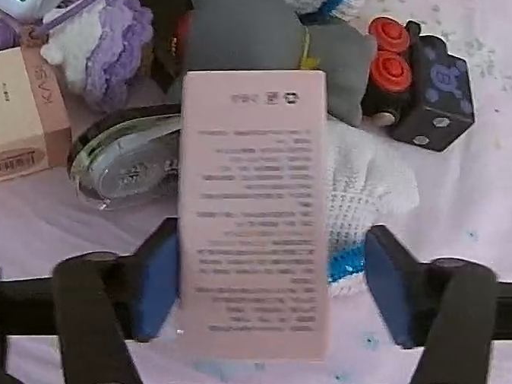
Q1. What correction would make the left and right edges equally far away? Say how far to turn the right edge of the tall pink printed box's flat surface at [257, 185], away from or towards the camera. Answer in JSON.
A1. {"turn": "none", "degrees": 0}

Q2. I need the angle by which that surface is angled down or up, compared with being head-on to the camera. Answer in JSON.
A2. {"direction": "up", "degrees": 11}

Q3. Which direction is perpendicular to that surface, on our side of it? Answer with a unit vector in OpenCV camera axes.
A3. (-0.01, -0.19, -0.98)

